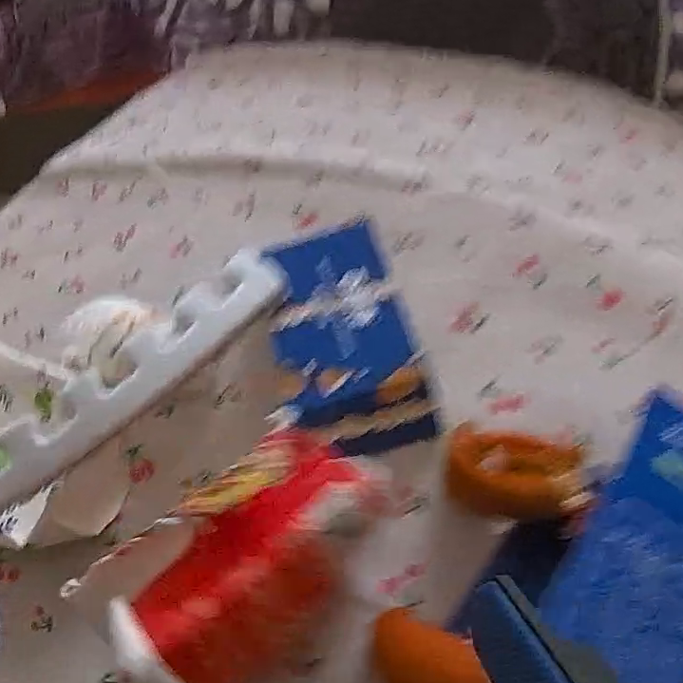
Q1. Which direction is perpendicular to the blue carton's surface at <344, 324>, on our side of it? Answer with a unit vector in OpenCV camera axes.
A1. x=-0.16, y=-0.61, z=-0.78

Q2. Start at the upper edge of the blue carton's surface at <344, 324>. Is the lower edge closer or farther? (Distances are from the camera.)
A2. closer

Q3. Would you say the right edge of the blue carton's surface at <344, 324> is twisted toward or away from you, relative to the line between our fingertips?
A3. toward me

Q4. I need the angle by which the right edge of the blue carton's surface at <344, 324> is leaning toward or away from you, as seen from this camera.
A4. 12° toward me

